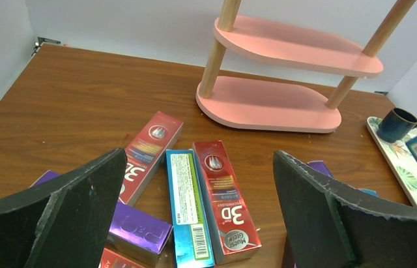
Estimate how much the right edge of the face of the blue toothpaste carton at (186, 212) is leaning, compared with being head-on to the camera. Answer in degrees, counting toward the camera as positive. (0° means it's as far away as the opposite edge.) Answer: -10
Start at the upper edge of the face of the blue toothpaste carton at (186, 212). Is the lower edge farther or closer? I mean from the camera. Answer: Closer
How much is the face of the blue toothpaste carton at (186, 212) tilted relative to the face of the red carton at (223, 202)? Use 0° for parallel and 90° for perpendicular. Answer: 0 deg
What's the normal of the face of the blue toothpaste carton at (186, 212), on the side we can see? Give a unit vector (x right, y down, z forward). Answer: (0.22, -0.67, -0.71)
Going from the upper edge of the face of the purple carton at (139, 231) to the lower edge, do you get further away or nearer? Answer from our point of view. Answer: Nearer
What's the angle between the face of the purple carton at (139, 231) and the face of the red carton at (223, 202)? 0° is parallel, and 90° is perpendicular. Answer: 1 deg
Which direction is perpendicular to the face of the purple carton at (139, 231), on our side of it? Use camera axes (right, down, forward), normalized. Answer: (0.23, -0.68, -0.69)
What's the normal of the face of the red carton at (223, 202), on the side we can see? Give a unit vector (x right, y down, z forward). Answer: (0.22, -0.67, -0.70)
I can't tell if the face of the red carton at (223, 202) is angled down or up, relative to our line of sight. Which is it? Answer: Up
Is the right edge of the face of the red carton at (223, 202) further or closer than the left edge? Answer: Further
